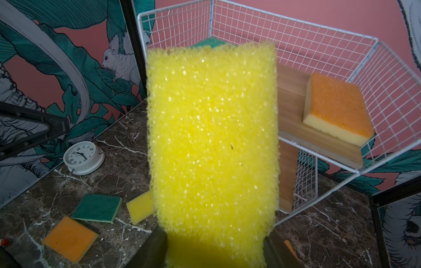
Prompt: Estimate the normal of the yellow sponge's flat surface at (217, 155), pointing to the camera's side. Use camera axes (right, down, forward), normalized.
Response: (-0.05, 0.03, -1.00)

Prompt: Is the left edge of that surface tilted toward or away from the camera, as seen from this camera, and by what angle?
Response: 0°.

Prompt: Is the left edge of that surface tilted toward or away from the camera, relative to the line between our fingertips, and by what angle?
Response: Away from the camera by 3°.

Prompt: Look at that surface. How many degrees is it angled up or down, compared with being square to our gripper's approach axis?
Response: Up by 24°.

